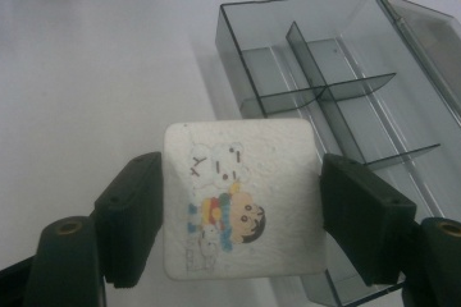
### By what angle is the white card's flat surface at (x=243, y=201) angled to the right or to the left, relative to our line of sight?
right by 6 degrees

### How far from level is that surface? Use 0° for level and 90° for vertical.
12 degrees

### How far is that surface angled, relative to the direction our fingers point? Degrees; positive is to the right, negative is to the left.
1

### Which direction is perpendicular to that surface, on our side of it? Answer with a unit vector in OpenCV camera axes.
(0.06, -0.20, -0.98)

